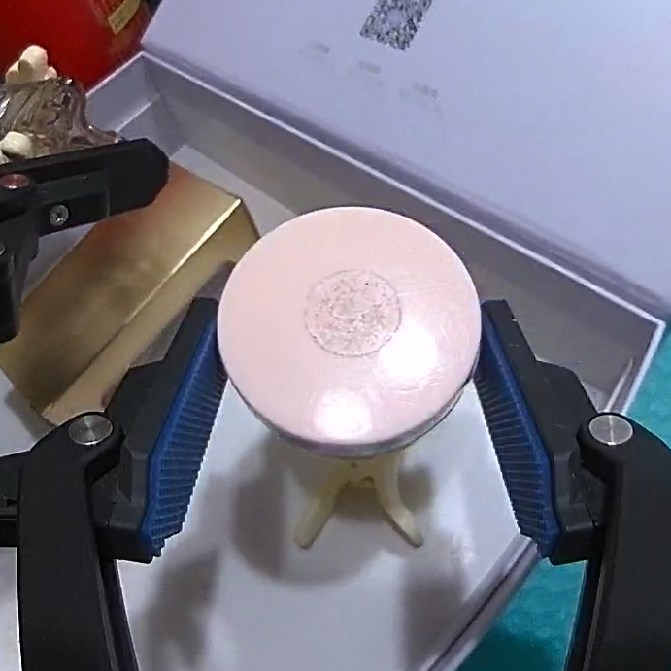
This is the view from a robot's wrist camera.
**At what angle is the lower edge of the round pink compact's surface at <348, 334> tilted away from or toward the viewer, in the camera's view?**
toward by 19°

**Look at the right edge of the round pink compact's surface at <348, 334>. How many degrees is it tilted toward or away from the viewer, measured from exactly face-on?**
toward by 3°

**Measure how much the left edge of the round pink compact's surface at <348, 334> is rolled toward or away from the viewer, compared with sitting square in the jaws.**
away by 2°

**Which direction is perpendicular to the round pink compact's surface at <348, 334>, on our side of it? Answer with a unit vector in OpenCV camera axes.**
[-0.06, -0.32, -0.94]

